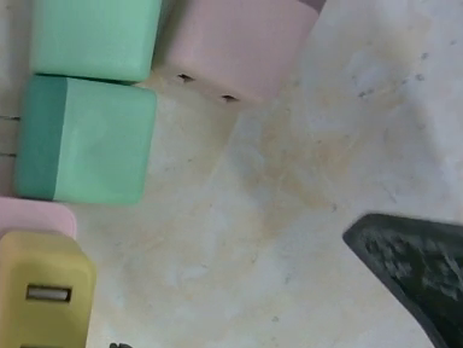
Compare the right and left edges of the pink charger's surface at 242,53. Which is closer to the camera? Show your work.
Normal (right, down, forward): (0.39, 0.13, -0.91)
Result: The left edge
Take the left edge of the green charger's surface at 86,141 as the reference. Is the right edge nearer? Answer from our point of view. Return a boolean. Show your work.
Normal (right, down, forward): (0.46, 0.07, -0.88)
Result: False
